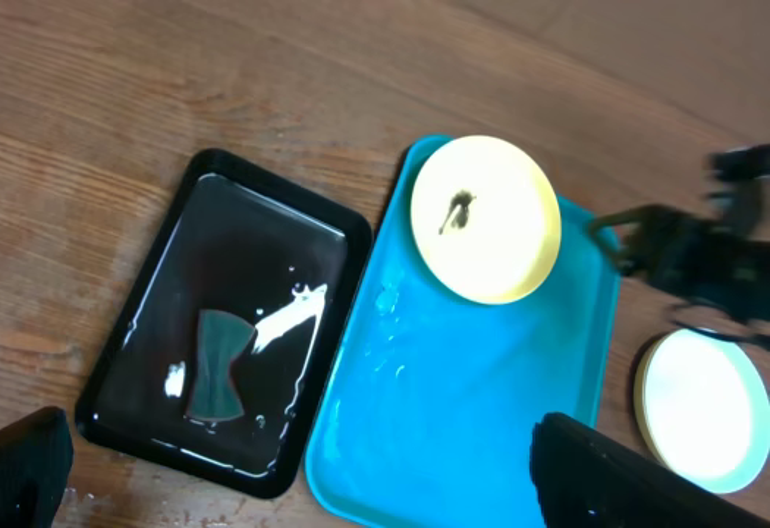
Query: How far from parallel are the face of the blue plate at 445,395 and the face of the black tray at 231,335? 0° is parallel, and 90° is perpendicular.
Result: 0 degrees
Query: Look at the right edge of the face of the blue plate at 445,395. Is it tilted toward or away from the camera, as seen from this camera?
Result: away from the camera
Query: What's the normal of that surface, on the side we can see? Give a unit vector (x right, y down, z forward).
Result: (0.43, -0.20, -0.88)
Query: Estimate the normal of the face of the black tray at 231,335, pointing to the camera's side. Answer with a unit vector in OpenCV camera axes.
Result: (0.43, -0.20, -0.88)
